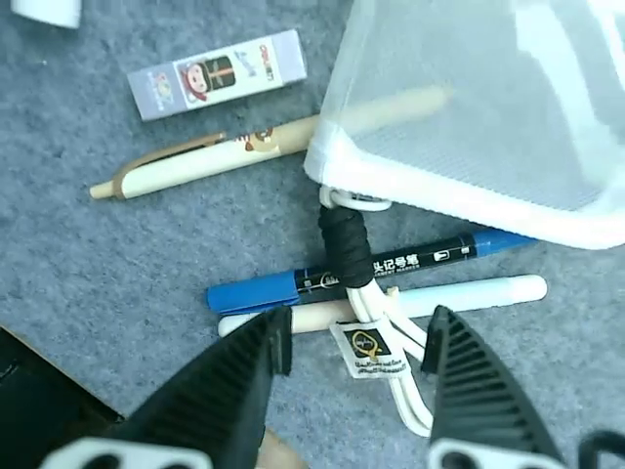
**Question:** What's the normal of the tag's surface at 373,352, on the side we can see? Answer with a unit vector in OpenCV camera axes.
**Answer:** x=-0.44, y=0.47, z=-0.76

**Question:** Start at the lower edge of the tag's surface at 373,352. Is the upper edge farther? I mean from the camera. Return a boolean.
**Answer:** False

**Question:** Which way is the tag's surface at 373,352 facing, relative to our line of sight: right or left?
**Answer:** Left

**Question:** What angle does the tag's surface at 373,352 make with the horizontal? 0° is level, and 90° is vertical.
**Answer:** 26°

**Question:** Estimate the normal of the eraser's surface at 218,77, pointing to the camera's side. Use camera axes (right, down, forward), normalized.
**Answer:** x=-0.04, y=0.32, z=-0.95

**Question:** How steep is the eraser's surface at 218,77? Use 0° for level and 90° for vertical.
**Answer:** 2°

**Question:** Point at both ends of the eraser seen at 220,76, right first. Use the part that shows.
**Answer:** 302,56 and 133,97

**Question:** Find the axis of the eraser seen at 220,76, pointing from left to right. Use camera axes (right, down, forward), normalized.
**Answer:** x=0.97, y=-0.21, z=-0.11

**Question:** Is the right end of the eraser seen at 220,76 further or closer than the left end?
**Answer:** Closer

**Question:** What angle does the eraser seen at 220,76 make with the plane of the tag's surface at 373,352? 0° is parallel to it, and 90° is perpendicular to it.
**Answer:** 26°

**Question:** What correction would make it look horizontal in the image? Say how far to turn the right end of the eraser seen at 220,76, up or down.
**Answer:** Turn it down by 14°

